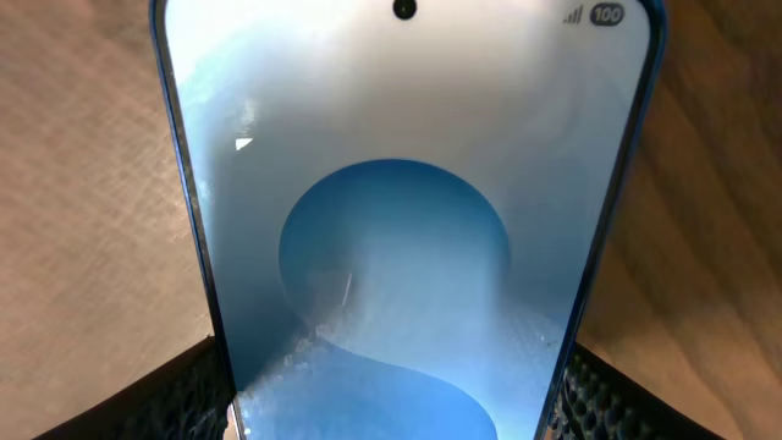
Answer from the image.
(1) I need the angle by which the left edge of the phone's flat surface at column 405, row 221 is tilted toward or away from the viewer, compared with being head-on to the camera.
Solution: away by 1 degree
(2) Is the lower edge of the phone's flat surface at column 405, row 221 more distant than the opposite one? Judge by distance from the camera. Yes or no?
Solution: yes
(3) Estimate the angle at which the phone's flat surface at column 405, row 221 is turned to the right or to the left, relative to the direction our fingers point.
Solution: left by 2 degrees
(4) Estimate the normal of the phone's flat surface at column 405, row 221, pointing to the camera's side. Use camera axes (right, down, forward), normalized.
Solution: (-0.04, 0.41, -0.91)
